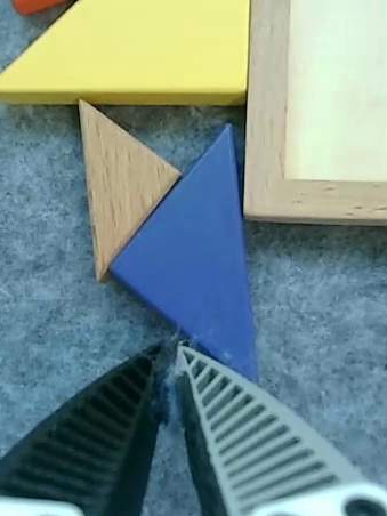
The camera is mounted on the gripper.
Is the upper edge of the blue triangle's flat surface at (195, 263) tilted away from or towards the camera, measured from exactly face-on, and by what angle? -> away from the camera by 7°
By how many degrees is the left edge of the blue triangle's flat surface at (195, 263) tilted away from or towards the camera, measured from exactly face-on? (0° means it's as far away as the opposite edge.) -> away from the camera by 4°
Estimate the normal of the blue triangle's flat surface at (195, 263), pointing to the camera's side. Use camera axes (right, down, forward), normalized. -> x=-0.08, y=-0.12, z=-0.99
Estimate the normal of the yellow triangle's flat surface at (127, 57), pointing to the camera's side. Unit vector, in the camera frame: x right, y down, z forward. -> x=-0.11, y=-0.12, z=-0.99
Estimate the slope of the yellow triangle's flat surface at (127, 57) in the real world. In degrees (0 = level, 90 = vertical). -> 1°
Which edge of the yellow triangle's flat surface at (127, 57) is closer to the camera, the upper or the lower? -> the lower edge
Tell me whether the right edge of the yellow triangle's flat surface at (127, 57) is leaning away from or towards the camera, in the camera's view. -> towards the camera
